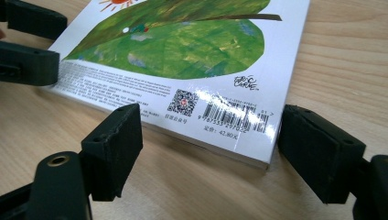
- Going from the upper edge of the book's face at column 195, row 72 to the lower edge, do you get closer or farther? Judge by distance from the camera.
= closer
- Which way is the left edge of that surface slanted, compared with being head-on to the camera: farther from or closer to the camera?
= farther
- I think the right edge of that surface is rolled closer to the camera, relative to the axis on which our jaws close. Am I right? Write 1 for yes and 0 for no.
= 1
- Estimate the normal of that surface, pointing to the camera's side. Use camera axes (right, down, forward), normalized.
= (-0.19, -0.44, -0.88)
